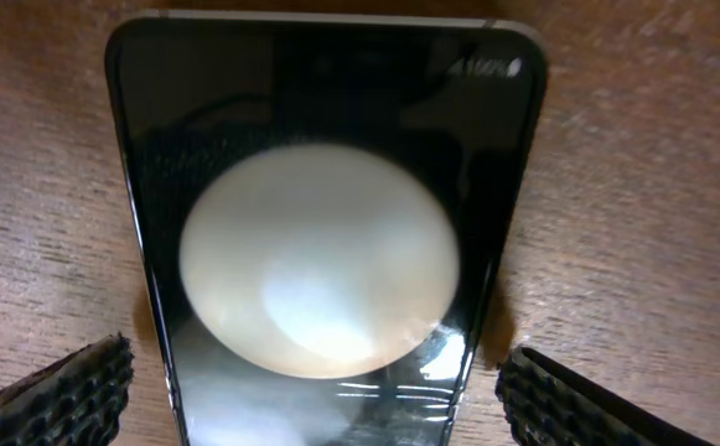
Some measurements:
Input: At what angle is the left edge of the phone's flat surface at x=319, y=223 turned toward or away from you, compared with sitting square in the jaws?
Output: 1 deg away from me
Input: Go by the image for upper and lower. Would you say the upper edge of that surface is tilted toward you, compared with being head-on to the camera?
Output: Yes
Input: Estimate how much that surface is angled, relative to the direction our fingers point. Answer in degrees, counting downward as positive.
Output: 0
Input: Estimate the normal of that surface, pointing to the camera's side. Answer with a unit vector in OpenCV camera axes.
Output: [0.05, 0.44, -0.89]
